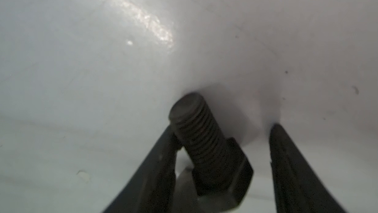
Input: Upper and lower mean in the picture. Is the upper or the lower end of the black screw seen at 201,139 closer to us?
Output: The upper end.
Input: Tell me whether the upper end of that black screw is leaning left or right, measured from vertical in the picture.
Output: Left.
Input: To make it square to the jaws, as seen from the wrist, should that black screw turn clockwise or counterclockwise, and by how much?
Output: Turn it 31 degrees clockwise.
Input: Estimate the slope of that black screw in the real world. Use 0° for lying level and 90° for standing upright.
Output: 19 degrees.
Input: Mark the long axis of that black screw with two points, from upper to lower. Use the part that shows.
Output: 180,98 and 225,185
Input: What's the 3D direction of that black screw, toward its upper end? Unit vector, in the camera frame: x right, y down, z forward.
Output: [-0.50, -0.83, -0.25]
